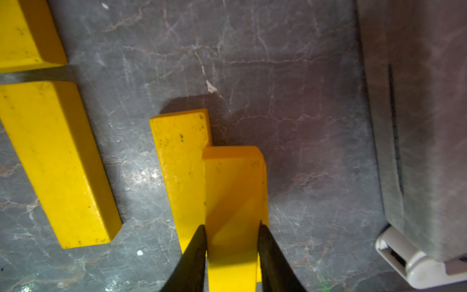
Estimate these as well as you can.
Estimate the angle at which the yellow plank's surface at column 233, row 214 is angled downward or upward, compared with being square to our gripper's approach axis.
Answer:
up by 13 degrees
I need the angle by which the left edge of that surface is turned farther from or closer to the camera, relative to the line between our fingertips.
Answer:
closer by 6 degrees
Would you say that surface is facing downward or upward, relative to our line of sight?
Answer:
down
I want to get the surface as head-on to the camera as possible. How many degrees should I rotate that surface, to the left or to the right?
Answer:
turn it left by 8 degrees
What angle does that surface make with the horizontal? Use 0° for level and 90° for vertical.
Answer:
3 degrees
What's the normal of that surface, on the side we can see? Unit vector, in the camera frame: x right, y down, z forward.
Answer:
x=0.11, y=0.25, z=-0.96
